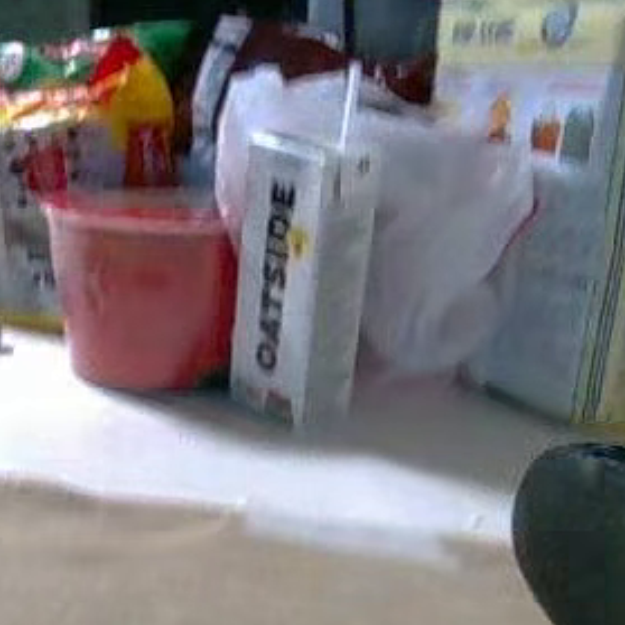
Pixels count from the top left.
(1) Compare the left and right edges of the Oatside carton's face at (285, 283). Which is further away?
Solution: the left edge
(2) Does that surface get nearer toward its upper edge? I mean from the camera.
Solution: yes
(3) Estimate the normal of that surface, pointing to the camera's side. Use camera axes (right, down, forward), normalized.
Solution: x=-0.68, y=0.18, z=-0.71
